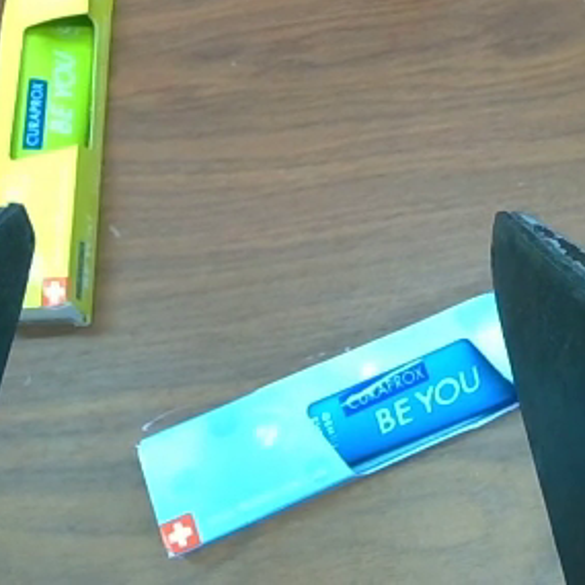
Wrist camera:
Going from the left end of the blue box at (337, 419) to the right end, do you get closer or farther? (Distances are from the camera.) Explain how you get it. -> Ends: right (514, 340); left (151, 501)
Axis, left to right (right, down, forward): (0.92, -0.36, 0.15)
Result: farther
